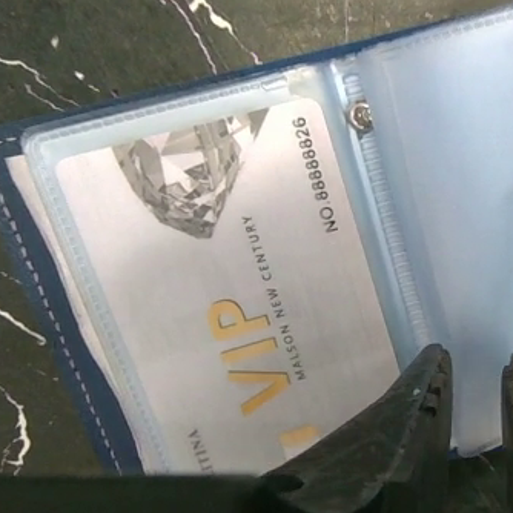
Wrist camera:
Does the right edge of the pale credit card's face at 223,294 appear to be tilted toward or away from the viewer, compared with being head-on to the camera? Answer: toward
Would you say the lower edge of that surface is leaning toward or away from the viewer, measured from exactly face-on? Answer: away
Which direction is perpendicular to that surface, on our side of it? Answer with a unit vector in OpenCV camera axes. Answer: [-0.16, 0.20, -0.97]
